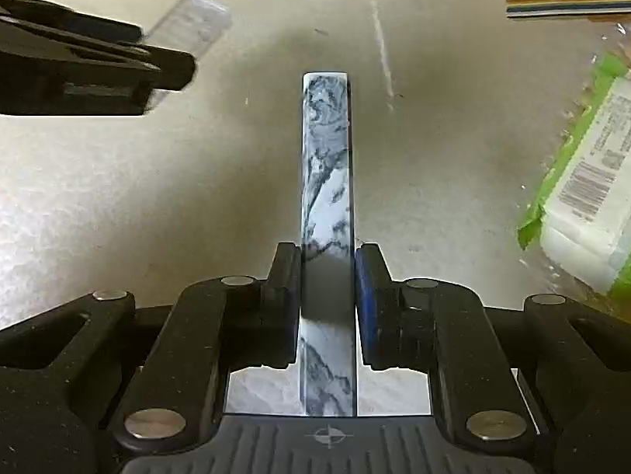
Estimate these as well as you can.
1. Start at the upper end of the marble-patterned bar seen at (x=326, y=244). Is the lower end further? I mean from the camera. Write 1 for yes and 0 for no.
0
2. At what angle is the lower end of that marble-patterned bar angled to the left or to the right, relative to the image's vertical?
0°
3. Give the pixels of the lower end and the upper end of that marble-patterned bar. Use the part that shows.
(x=327, y=416) and (x=325, y=71)
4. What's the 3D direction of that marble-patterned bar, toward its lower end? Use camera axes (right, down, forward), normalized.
(0.00, 0.94, -0.34)
